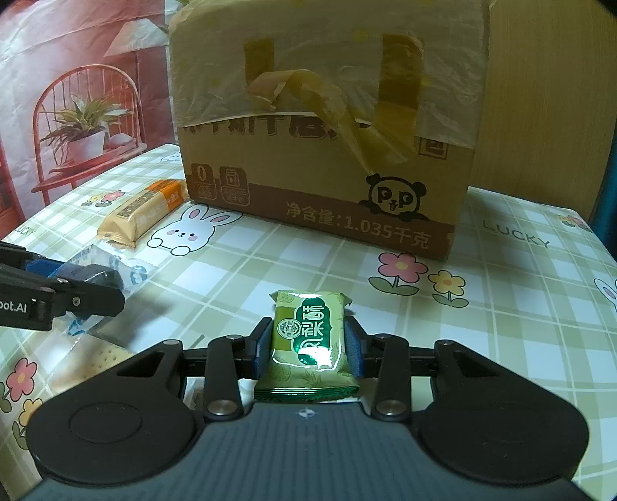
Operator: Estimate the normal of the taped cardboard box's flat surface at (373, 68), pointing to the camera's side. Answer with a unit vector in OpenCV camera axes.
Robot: x=-0.43, y=0.53, z=-0.73
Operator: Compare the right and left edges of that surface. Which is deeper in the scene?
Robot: left
